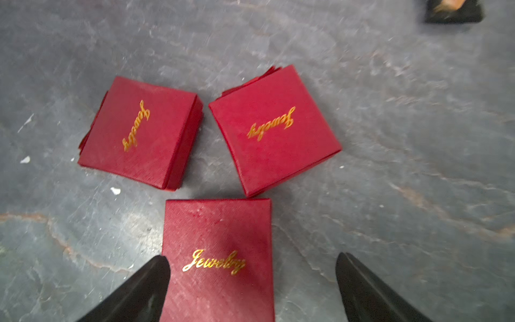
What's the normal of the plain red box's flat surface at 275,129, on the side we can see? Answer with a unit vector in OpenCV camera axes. [-0.04, -0.23, -0.97]
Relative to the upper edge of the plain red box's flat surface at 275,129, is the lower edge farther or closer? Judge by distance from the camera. closer
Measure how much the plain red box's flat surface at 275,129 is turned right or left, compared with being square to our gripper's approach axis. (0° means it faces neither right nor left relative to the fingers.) 5 deg left
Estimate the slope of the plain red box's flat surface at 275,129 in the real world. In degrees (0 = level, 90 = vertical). 0 deg
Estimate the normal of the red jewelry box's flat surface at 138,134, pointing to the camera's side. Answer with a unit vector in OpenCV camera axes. [-0.04, -0.23, -0.97]
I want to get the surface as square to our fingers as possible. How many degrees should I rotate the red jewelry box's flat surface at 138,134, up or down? turn it 40 deg down
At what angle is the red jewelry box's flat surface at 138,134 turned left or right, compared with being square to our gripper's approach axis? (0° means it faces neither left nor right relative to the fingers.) 4 deg left
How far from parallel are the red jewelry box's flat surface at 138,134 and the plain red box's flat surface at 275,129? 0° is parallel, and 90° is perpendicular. 0 deg
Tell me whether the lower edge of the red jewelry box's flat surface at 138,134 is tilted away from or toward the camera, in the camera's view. toward
